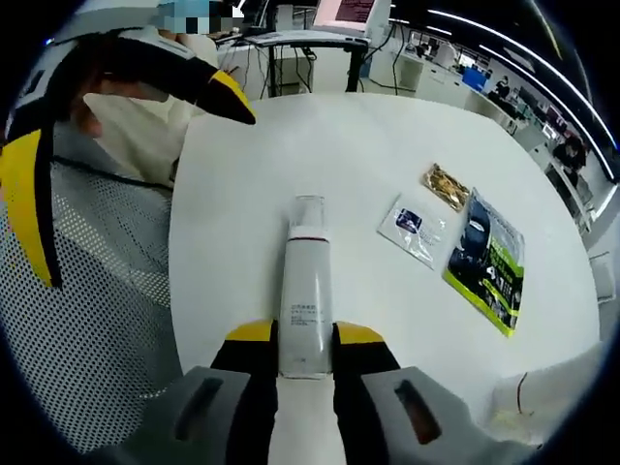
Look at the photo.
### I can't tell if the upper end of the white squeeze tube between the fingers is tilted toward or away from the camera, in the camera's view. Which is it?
away

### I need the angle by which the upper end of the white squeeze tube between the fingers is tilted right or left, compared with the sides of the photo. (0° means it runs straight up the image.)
right by 3 deg

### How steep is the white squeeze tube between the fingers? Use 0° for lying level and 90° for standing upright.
5 deg

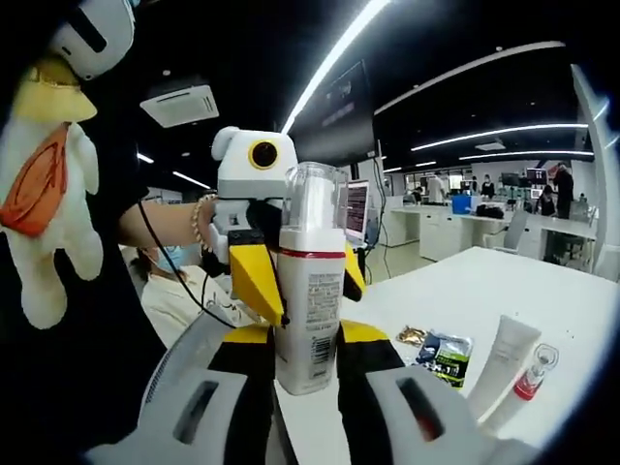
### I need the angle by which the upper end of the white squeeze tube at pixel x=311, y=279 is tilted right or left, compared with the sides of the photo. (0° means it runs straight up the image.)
right by 3 deg

